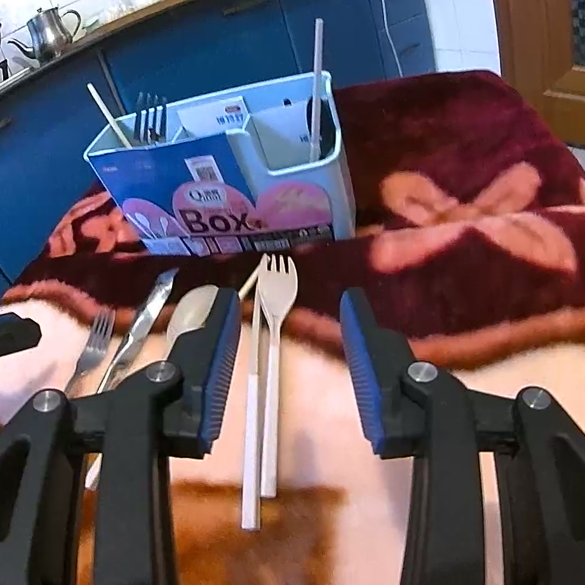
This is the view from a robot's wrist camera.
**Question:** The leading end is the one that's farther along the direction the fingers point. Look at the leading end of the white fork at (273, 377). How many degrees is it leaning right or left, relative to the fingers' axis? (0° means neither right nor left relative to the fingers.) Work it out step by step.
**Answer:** Ends: upper (279, 255); lower (267, 497)
Axis, lower to upper (right, down, forward): [0.01, -0.75, 0.66]
Fingers: [-0.01, -0.48, 0.88]
Result: right by 1 deg

